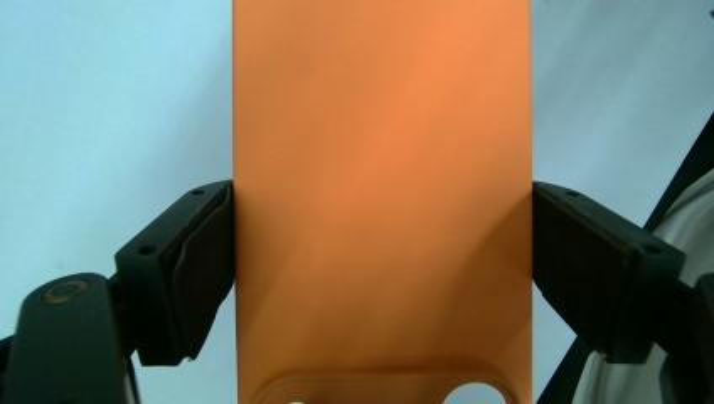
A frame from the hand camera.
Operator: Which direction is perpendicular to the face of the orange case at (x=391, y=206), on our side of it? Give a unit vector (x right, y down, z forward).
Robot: x=0.04, y=0.02, z=-1.00
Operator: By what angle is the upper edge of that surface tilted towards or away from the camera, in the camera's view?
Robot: towards by 2°
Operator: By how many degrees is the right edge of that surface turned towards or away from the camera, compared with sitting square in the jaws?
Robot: away by 3°
